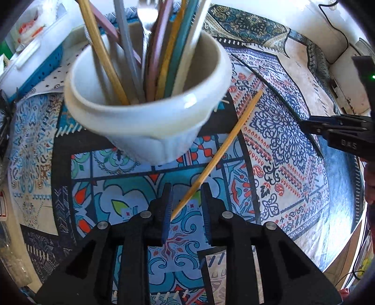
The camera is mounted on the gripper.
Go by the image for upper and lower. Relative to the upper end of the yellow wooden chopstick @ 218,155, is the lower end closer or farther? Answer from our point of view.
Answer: Closer.
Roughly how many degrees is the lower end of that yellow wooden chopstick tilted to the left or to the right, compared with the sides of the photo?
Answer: Left by 35 deg.
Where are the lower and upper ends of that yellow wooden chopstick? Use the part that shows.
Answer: 170,219 and 261,88
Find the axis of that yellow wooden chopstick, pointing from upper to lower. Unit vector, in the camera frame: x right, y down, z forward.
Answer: x=-0.61, y=0.75, z=-0.28
